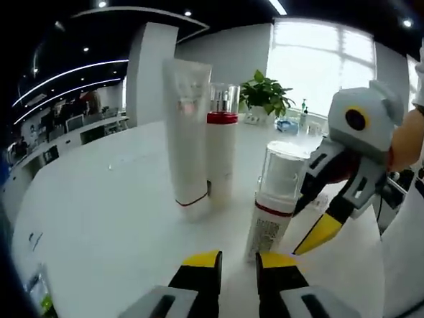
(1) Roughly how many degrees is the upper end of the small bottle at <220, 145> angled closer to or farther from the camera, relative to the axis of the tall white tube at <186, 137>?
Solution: 0 degrees
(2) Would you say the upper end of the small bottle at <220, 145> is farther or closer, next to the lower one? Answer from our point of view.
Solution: closer
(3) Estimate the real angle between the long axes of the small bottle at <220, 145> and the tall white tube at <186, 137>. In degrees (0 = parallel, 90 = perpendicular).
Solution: 0 degrees
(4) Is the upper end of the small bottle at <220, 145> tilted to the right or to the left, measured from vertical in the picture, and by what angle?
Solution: right by 2 degrees
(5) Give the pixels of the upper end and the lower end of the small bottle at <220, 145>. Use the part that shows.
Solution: <223, 83> and <219, 207>
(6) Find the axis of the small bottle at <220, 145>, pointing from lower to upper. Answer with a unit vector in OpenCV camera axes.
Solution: [0.00, -0.94, -0.35]
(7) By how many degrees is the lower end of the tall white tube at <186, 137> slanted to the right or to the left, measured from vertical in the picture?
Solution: right by 2 degrees
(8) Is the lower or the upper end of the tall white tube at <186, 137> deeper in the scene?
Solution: lower
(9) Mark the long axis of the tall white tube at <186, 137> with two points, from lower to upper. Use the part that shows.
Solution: <194, 217> and <188, 58>
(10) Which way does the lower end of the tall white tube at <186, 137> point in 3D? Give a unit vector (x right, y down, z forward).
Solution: [0.01, 0.93, 0.36]
